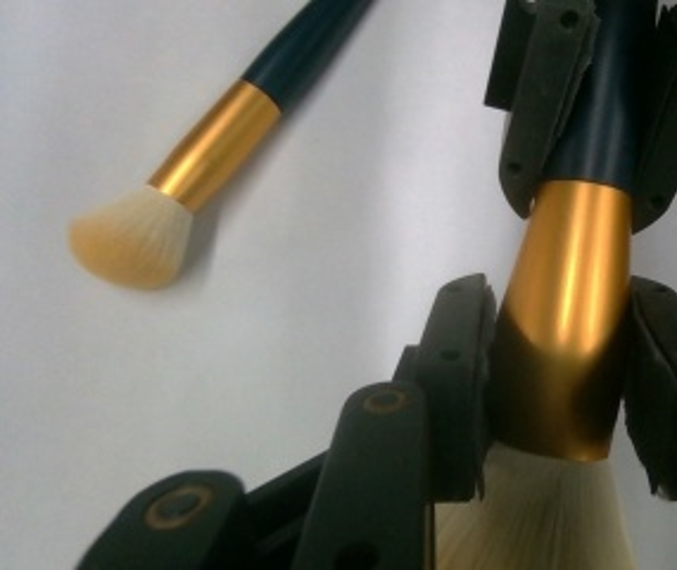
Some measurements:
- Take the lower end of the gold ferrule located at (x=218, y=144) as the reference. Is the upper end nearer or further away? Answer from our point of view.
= Further away
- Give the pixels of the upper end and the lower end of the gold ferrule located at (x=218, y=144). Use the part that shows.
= (x=262, y=92) and (x=172, y=198)
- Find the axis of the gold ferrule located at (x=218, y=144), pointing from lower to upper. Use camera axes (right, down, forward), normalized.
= (0.54, -0.83, 0.14)
